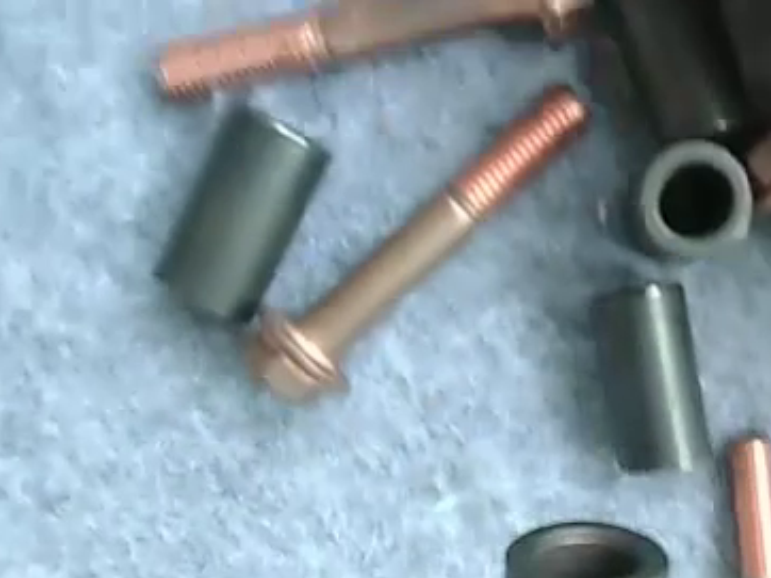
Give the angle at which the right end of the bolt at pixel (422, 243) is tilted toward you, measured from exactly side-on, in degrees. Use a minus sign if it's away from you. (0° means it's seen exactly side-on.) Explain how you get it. Ends: right (579, 97); left (265, 387)
Axis, left to right (right, down, forward): x=0.73, y=-0.68, z=-0.07
Result: 1
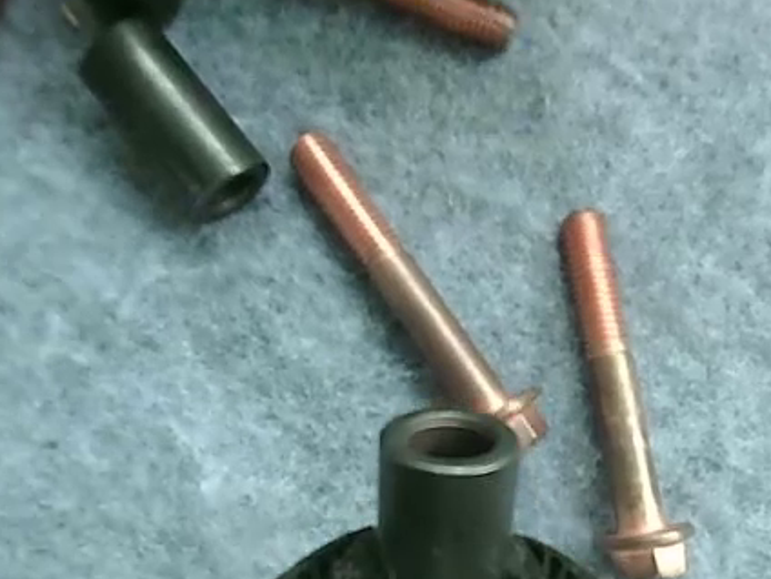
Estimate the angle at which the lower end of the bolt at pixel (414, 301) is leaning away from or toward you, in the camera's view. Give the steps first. Ends: lower (521, 452); upper (298, 138)
Axis, upper to lower (right, down, forward): x=0.56, y=0.80, z=-0.22
Result: 11 degrees toward
